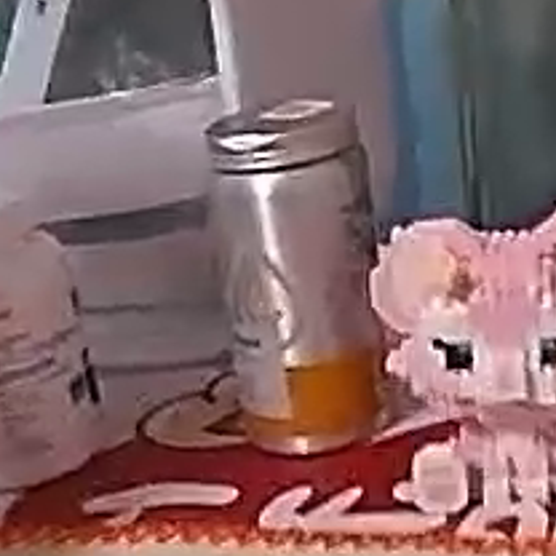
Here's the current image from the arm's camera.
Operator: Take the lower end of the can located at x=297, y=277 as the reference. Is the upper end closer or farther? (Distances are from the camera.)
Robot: closer
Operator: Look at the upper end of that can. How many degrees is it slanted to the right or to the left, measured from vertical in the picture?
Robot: left by 6°
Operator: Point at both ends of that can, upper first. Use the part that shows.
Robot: x=281, y=101 and x=316, y=453
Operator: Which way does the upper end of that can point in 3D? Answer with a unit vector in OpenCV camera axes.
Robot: x=-0.12, y=-0.95, z=-0.28
